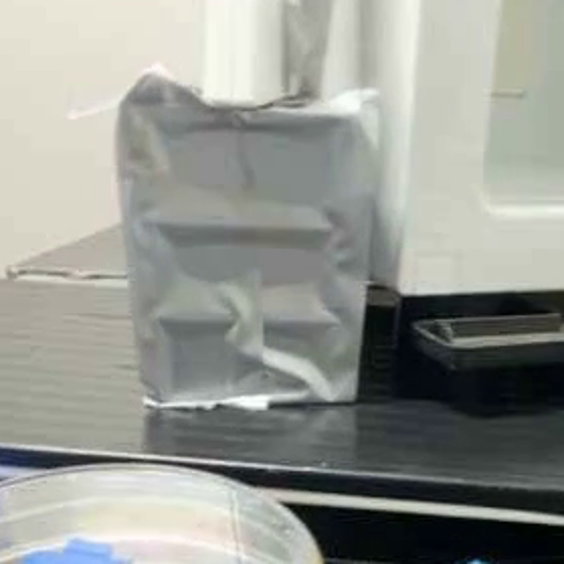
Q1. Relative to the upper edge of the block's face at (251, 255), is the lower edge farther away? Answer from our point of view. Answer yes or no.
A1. Yes

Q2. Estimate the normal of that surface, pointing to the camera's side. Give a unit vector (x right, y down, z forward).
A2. (0.02, 0.20, -0.98)

